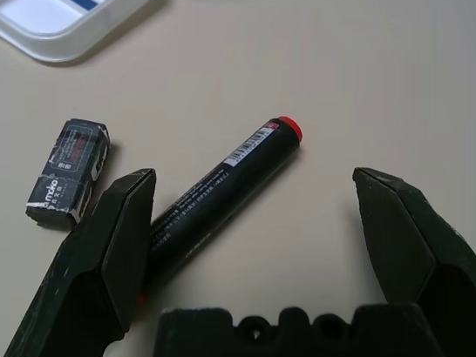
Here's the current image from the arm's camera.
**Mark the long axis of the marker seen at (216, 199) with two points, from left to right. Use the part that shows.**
(133, 281) and (294, 121)

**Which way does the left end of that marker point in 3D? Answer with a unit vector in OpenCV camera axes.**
[-0.67, 0.66, -0.34]

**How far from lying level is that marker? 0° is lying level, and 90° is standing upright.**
5°

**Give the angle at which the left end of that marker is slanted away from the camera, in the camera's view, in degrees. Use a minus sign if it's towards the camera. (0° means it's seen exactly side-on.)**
-17

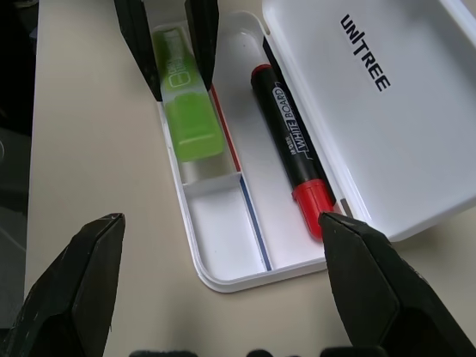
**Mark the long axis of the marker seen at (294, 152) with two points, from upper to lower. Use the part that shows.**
(260, 65) and (328, 237)

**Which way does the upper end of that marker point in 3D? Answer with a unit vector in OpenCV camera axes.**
[-0.27, -0.87, 0.42]

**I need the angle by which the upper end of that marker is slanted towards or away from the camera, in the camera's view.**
away by 28°

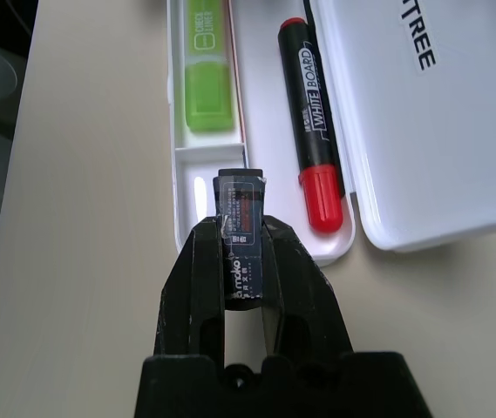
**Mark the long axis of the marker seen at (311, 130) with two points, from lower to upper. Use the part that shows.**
(329, 233) and (291, 18)

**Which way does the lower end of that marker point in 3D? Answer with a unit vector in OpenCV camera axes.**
[0.11, 0.96, -0.25]

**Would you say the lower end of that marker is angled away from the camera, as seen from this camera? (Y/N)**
N

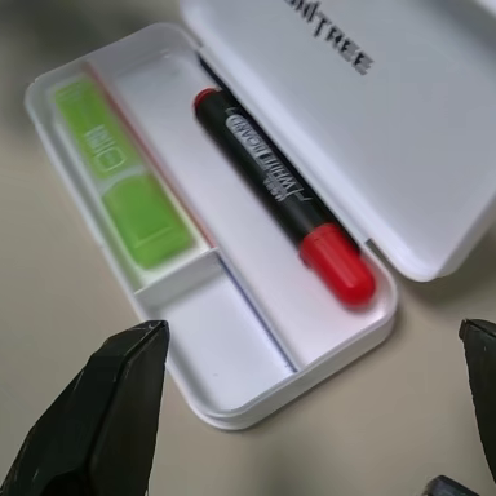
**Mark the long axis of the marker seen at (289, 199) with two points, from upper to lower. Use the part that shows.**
(202, 91) and (369, 300)

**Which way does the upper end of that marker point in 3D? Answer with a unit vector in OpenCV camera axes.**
[-0.51, -0.71, 0.48]

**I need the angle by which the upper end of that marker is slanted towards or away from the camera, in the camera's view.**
away by 32°

